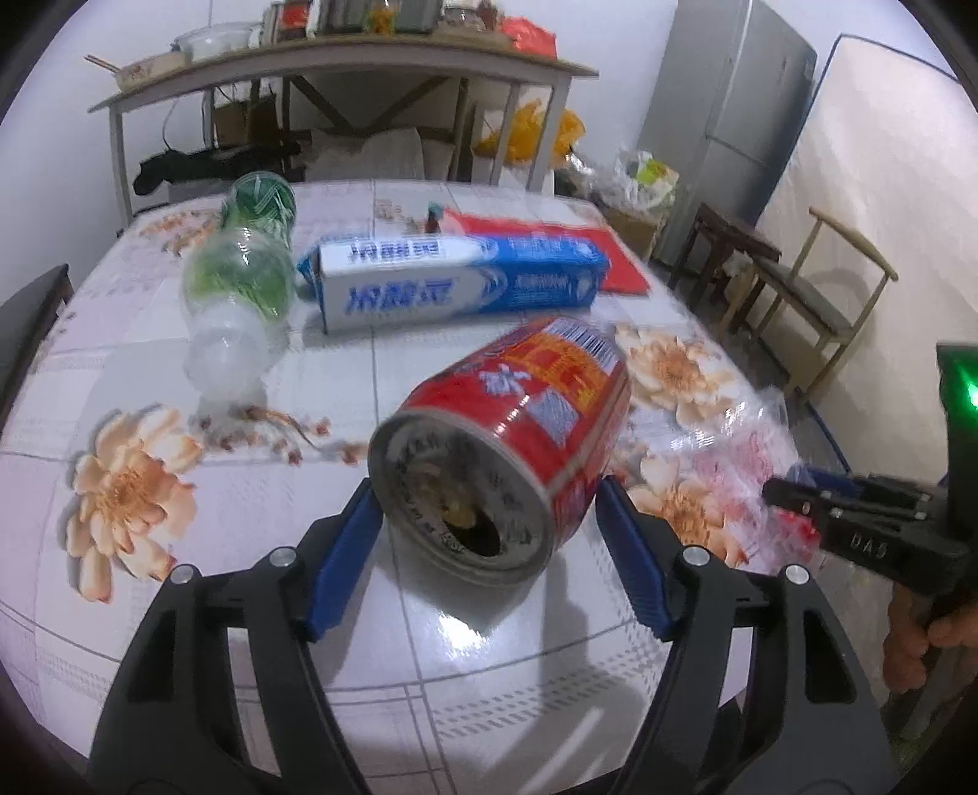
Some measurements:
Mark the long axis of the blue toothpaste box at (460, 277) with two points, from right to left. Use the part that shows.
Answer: (609, 273) and (312, 293)
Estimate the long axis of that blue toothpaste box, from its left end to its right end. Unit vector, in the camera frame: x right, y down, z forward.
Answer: (0.90, -0.18, 0.39)
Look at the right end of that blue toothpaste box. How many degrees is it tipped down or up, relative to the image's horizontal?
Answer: Up by 4 degrees
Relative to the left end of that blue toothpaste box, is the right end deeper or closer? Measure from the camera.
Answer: Deeper
